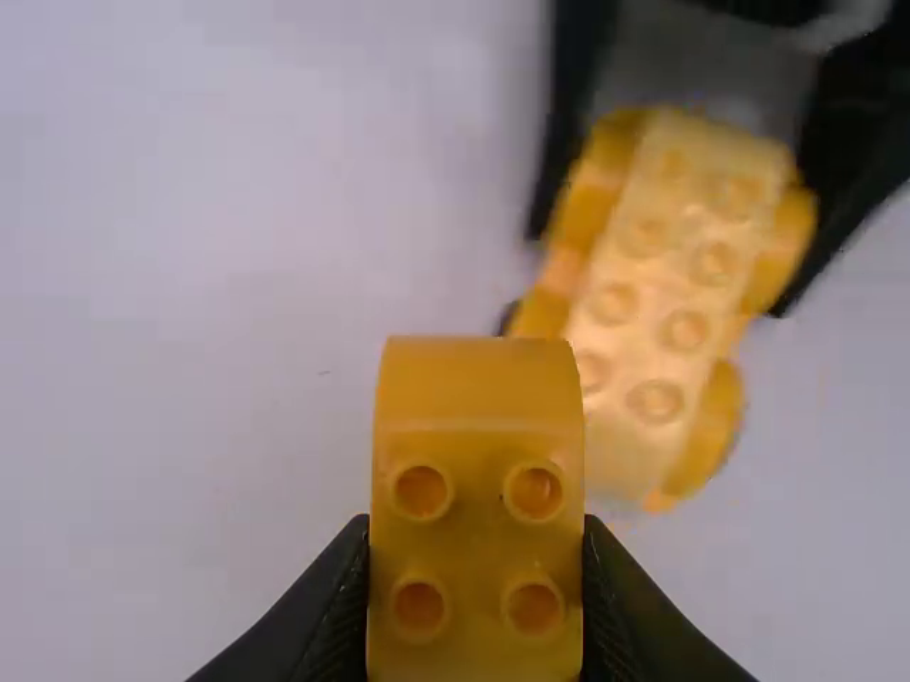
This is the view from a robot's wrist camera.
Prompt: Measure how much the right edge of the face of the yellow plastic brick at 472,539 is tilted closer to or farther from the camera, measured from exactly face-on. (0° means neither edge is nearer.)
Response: Closer to the camera by 1°.

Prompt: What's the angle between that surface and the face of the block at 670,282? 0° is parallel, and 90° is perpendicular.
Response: 4°.

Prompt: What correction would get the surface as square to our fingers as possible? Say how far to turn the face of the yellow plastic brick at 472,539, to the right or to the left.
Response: Turn it to the right by 2°.

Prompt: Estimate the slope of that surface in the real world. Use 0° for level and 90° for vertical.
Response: 3°.

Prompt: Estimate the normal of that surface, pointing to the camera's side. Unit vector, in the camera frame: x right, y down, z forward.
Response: [-0.05, -0.14, -0.99]

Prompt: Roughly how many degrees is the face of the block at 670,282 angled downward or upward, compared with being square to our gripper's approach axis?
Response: Upward by 34°.

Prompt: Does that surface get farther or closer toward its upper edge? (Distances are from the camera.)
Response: Farther.

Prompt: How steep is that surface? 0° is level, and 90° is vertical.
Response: 2°.

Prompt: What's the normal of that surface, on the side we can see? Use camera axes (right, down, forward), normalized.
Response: [-0.12, -0.15, -0.98]

